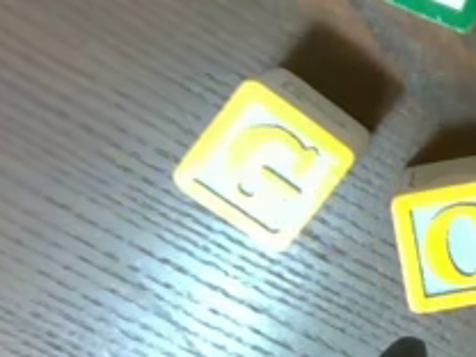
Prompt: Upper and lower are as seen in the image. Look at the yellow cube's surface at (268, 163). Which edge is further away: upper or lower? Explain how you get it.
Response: Normal (right, down, forward): (-0.26, 0.23, -0.94)
Result: Lower

